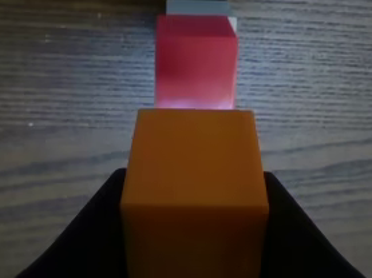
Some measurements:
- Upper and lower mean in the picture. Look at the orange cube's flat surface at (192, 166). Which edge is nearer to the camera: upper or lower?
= the lower edge
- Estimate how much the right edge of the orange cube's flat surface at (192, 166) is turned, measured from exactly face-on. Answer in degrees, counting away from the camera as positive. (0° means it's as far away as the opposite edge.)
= 2
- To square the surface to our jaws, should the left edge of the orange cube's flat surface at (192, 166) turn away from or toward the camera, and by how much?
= turn it away from the camera by 2°
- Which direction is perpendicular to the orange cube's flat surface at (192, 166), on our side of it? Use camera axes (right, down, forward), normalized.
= [0.02, -0.70, -0.71]
